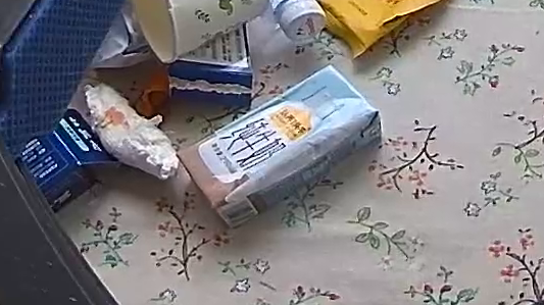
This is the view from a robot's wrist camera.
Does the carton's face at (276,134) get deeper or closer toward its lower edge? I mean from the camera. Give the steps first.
Normal (right, down, forward): (-0.20, -0.50, -0.84)
Result: closer
